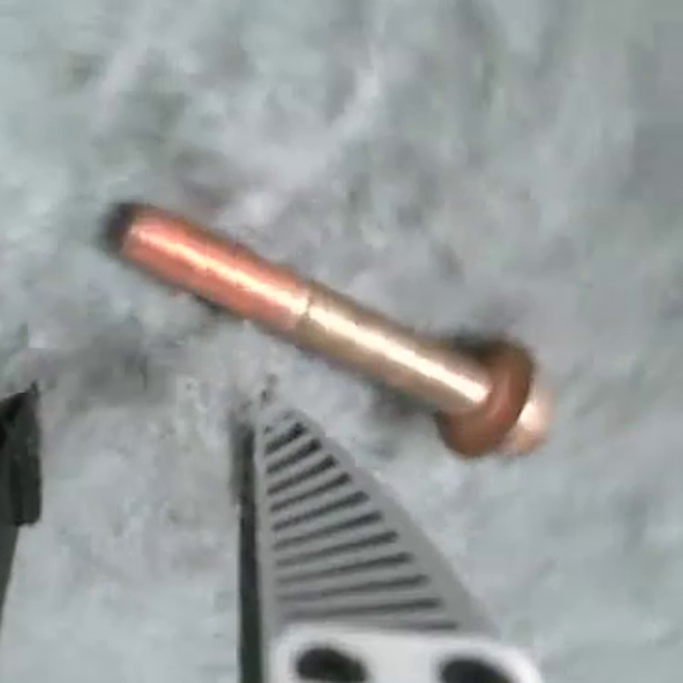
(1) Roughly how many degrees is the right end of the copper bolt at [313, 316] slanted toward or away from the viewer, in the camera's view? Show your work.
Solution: Ends: right [548, 430]; left [110, 219]
Axis, left to right (right, down, forward): x=0.75, y=0.37, z=0.54
Result: 33° away
